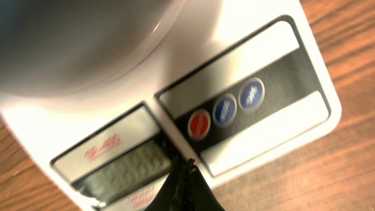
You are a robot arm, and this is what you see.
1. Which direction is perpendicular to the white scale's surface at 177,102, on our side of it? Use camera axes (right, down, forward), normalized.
[-0.04, 0.31, -0.95]
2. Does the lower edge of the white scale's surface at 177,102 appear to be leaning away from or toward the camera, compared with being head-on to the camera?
away
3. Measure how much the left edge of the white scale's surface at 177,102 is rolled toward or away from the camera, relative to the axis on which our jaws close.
away by 2°
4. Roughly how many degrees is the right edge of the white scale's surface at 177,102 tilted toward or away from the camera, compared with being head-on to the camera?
toward by 5°
